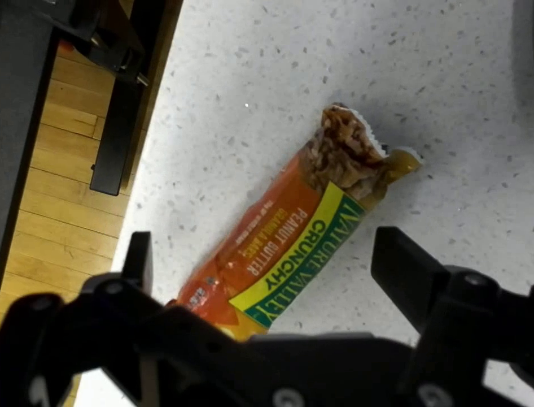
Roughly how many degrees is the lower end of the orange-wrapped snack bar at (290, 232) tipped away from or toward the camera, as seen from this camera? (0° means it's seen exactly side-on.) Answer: 1° away from the camera.
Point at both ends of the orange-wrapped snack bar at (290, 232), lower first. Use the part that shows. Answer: (207, 331) and (379, 128)
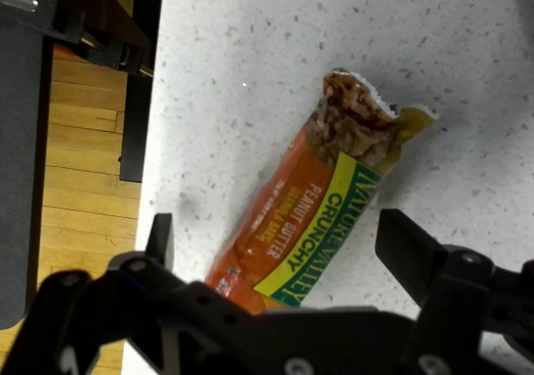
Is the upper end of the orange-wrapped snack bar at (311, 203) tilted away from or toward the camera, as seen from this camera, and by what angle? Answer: 3° toward the camera.
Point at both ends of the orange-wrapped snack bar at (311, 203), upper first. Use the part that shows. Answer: (385, 88) and (242, 310)
